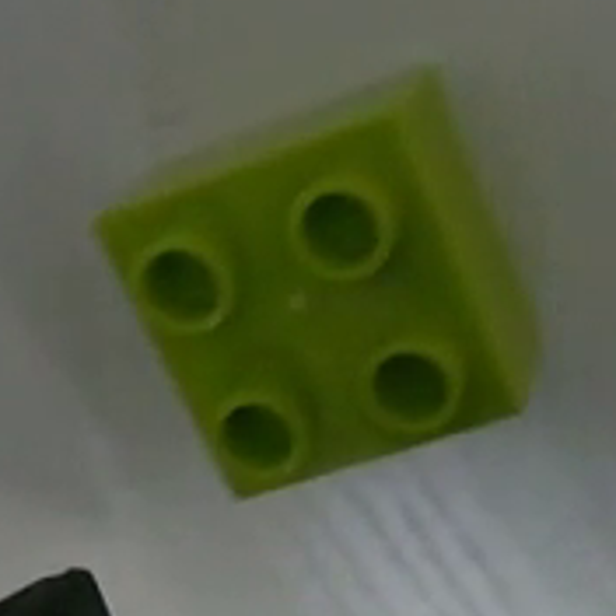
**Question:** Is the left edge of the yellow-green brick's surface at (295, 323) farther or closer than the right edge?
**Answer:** Farther

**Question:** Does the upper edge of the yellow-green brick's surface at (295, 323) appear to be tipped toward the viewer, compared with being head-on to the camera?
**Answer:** Yes

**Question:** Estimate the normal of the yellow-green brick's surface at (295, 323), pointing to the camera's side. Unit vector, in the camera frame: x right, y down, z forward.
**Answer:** [-0.19, 0.38, -0.90]

